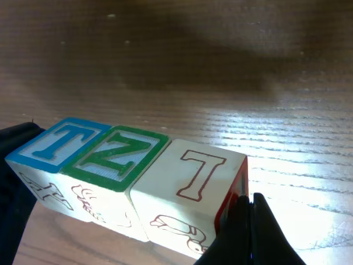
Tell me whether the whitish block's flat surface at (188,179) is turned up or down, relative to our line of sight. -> up
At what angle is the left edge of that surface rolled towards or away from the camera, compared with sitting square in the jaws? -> 1° towards the camera
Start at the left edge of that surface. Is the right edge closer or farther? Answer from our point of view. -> closer
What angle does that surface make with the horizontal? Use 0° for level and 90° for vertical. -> 68°
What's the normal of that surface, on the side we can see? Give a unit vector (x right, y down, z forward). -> (-0.15, -0.74, -0.65)
